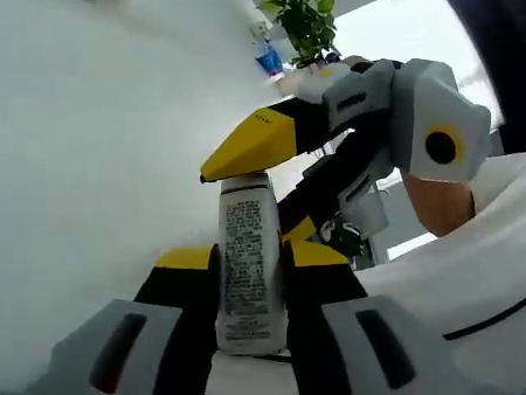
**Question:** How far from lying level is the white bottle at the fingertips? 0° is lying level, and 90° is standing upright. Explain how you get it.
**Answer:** Ends: upper column 249, row 172; lower column 249, row 354
Axis, lower to upper (right, down, forward): [-0.03, -0.88, 0.47]
Up: [0.86, -0.27, -0.43]
Result: 0 deg

